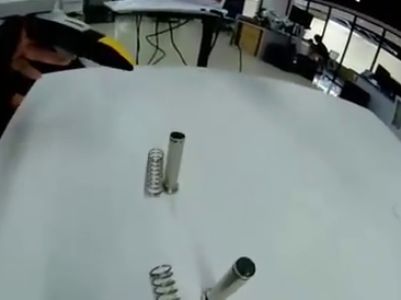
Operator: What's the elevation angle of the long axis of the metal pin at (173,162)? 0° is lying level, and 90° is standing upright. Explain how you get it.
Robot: Ends: upper (178,131); lower (168,193)
Axis, lower to upper (right, down, forward): (0.19, -0.79, -0.59)
Up: (0.19, -0.80, -0.57)
Result: 89°.
